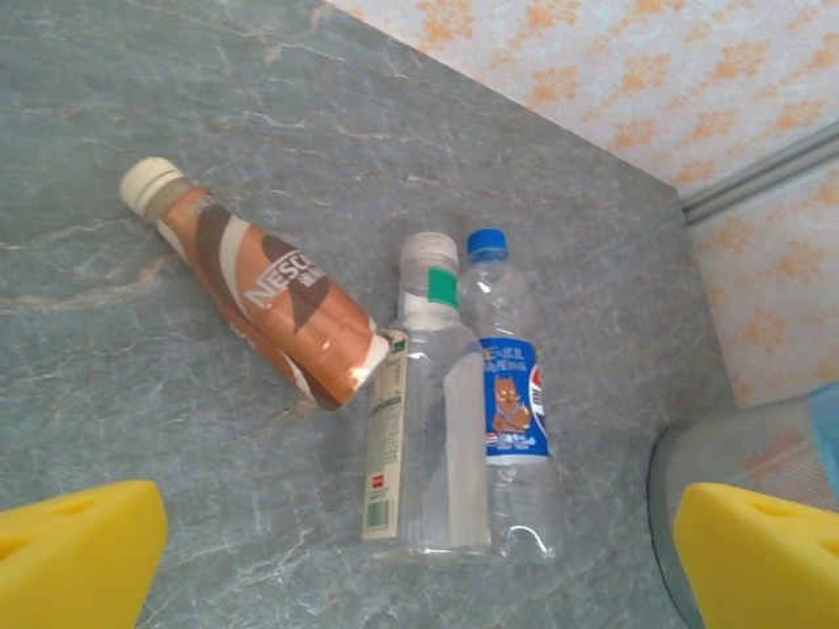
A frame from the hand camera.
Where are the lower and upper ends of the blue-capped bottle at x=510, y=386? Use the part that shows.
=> x=533, y=558 and x=488, y=228
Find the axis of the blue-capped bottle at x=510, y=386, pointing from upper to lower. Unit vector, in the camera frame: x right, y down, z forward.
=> [0.07, 0.93, -0.37]
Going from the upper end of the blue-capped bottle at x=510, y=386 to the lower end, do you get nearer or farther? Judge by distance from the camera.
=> nearer
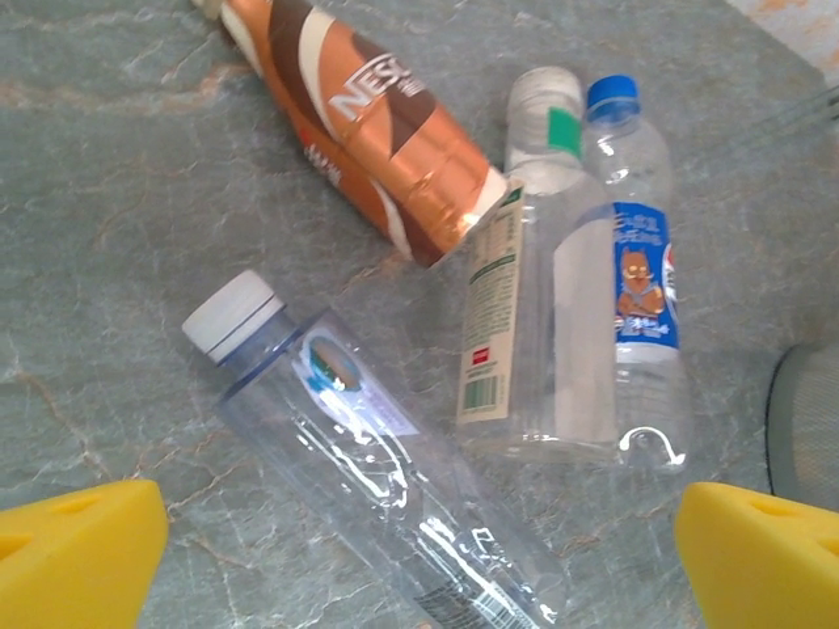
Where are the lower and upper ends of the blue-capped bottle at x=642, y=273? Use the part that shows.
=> x=659, y=469 and x=623, y=73
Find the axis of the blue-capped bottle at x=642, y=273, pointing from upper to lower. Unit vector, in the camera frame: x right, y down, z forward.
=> [-0.04, 0.95, -0.29]
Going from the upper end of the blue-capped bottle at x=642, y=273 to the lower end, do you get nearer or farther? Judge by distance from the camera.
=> nearer
